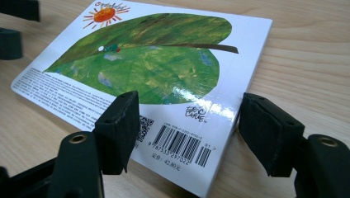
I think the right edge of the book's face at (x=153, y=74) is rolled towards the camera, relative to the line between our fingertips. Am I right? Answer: Yes.
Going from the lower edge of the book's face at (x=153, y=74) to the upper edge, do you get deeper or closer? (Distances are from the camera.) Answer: Deeper.
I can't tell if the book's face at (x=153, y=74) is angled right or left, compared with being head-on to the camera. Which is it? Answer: Left.
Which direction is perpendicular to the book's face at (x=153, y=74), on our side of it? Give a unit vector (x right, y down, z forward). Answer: [-0.20, -0.48, -0.86]
